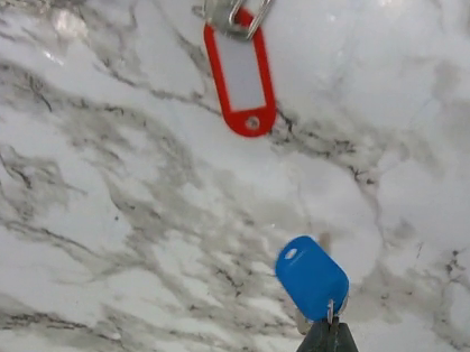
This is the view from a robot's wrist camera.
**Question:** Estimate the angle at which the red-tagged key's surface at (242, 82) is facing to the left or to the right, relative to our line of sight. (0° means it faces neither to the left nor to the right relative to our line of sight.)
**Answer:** 1 deg left

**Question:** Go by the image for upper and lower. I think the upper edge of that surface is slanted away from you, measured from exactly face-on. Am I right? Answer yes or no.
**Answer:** no

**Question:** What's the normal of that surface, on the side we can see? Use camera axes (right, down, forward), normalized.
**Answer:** (-0.04, 0.37, -0.93)

